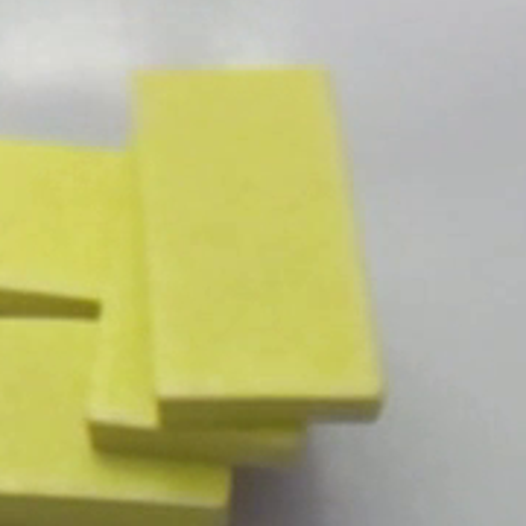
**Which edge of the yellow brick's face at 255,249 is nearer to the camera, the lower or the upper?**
the lower edge

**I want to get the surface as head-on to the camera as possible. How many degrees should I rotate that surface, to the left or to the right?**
0°

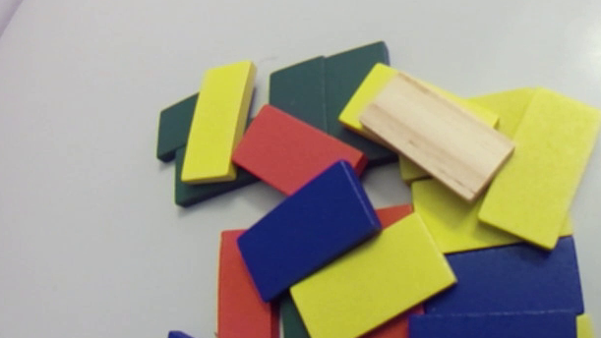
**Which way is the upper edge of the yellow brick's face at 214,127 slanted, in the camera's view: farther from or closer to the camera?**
farther from the camera

